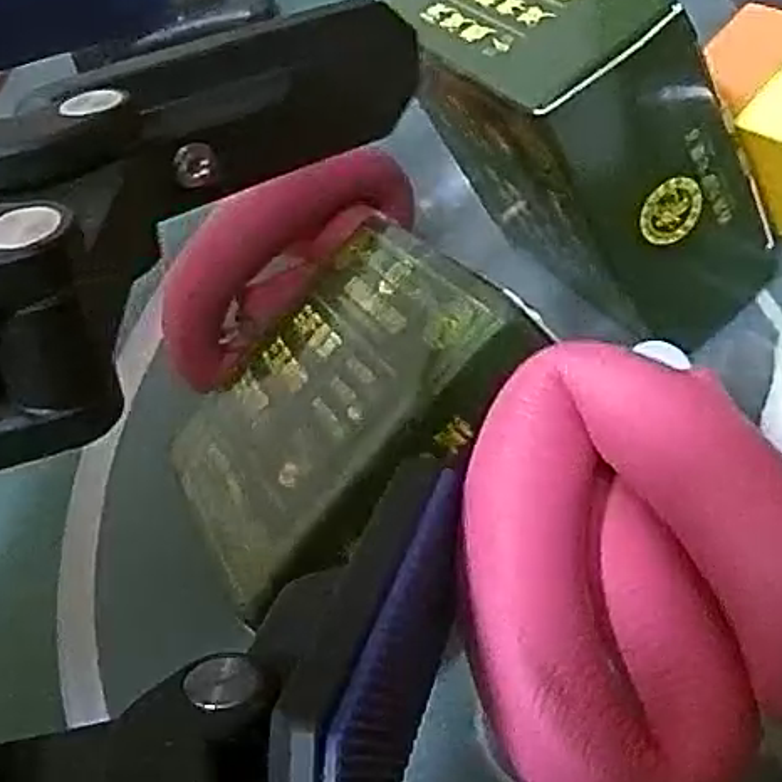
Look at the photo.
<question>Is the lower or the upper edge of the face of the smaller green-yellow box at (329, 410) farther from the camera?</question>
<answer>Upper</answer>
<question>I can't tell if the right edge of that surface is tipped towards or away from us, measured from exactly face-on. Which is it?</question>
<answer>Towards</answer>
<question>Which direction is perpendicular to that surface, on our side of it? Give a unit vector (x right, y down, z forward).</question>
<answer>(-0.54, -0.47, -0.70)</answer>
